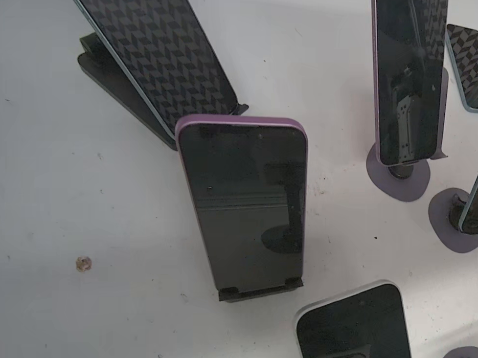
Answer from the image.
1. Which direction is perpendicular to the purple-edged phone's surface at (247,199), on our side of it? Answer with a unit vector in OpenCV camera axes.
[0.11, 0.62, -0.77]
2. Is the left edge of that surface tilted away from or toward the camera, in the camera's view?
Toward the camera
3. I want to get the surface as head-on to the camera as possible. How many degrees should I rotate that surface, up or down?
Turn it up by 42 degrees
